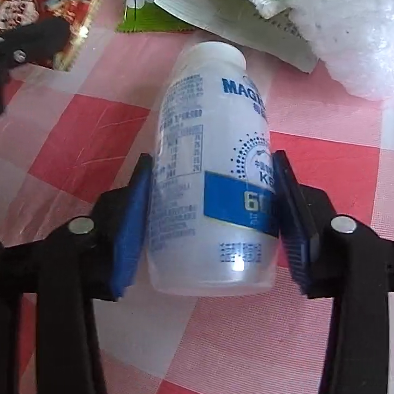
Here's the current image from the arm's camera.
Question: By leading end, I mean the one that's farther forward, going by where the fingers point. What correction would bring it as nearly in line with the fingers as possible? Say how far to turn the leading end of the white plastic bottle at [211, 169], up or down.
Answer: Turn it 33 degrees down.

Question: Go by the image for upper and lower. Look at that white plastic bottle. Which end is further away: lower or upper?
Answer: Upper.

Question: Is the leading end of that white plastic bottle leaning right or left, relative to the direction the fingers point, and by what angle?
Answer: 0 degrees.

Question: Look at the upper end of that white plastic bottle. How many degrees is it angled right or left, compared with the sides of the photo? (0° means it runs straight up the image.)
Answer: 1 degree right.

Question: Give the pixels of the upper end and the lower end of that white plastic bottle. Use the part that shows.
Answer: [213, 41] and [210, 296]

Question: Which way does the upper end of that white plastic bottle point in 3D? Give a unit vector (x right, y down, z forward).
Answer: [0.03, -0.93, 0.37]

